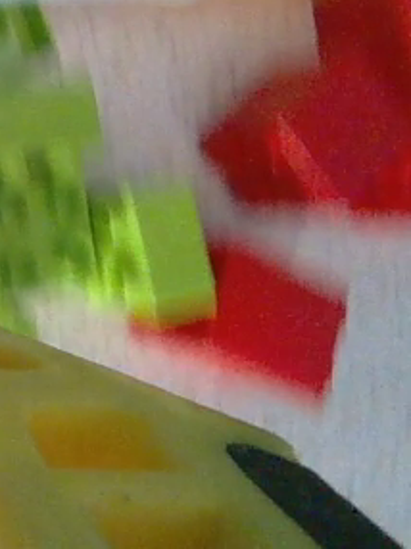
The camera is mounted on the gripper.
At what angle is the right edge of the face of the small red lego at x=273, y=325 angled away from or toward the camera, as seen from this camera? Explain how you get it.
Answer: Normal (right, down, forward): [0.64, 0.04, -0.77]
Result: 43 degrees away
